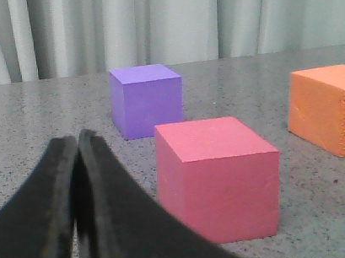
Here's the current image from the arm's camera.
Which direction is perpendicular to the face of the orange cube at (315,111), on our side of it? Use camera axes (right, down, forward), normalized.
(-0.91, 0.19, -0.36)

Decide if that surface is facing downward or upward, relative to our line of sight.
down

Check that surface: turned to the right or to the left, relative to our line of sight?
left

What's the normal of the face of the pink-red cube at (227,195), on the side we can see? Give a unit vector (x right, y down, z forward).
(0.28, 0.37, -0.88)

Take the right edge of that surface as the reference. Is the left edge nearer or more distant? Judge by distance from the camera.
nearer

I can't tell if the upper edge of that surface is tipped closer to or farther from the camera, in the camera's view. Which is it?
closer

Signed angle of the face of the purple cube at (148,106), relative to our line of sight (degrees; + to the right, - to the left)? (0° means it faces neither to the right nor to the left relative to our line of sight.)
19

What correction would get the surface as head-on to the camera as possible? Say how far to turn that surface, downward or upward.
turn it 19 deg up

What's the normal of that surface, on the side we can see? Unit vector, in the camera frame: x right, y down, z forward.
(0.35, 0.36, -0.86)

